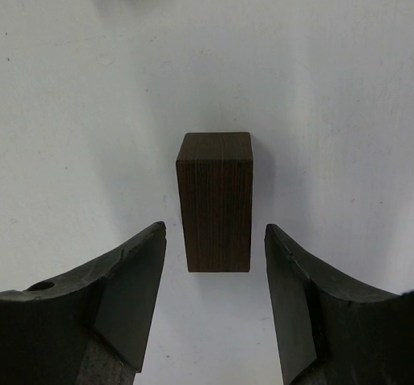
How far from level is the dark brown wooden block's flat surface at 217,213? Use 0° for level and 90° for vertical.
4 deg

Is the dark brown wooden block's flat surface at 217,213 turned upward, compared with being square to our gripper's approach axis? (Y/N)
Y

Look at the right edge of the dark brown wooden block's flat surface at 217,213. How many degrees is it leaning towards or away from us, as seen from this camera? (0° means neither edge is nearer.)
towards by 4 deg

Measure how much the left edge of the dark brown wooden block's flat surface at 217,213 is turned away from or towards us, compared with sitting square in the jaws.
away by 1 deg

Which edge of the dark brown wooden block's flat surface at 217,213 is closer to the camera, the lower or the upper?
upper

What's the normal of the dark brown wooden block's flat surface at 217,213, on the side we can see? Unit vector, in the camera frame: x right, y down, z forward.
x=-0.09, y=0.47, z=-0.88

